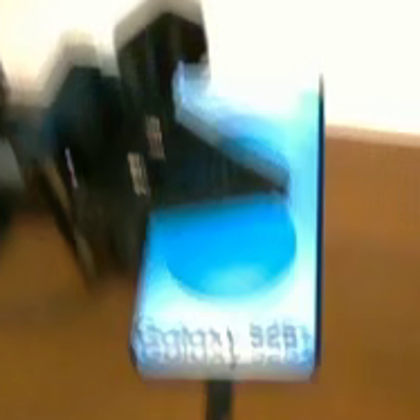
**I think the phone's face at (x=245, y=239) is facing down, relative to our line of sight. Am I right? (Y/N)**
N

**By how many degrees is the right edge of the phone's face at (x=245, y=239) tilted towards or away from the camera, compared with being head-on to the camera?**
Towards the camera by 5 degrees.

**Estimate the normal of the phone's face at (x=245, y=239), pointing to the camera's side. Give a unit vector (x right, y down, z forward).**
[-0.12, -0.60, -0.79]

